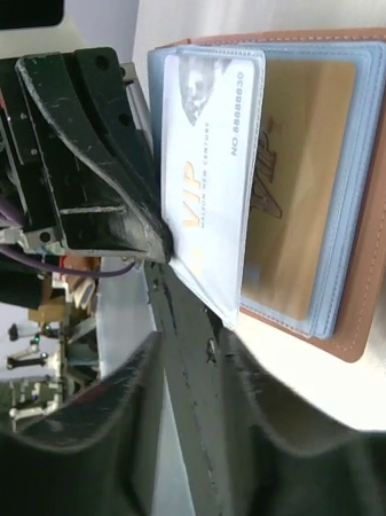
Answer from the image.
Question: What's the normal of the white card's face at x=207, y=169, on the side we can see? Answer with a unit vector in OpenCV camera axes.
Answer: (-0.85, 0.18, -0.49)

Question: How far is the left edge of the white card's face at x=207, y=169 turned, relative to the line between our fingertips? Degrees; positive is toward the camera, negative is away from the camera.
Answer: -58

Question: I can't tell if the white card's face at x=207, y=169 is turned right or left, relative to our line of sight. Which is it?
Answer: left

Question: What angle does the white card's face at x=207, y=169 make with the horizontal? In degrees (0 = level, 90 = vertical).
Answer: 17°

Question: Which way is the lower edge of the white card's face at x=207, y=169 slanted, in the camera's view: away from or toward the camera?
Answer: away

